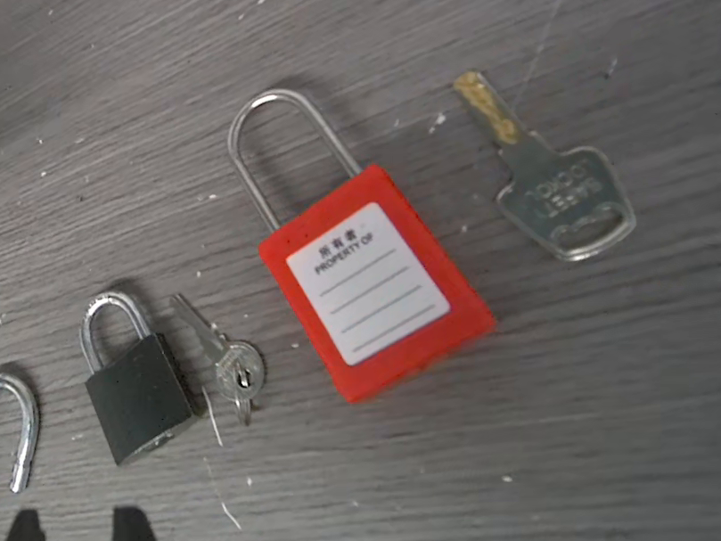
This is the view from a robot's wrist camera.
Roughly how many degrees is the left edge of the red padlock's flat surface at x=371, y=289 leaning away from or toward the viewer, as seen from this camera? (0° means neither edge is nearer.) 11 deg away from the viewer
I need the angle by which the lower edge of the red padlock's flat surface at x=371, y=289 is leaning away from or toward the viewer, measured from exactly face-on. 6 deg toward the viewer
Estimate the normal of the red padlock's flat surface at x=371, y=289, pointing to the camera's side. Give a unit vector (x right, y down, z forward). x=-0.21, y=-0.13, z=-0.97
